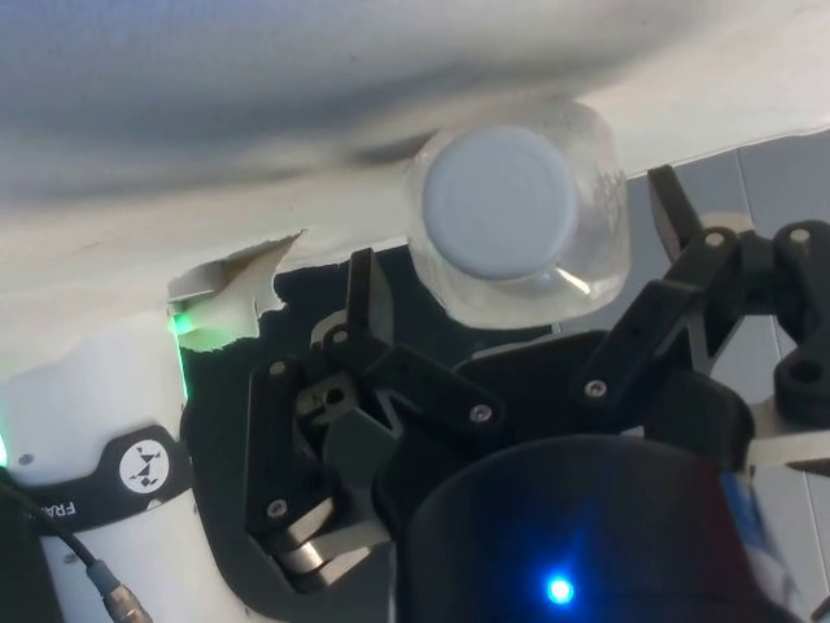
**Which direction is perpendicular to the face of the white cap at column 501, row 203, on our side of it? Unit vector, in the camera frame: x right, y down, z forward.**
[-0.11, 0.02, -0.99]

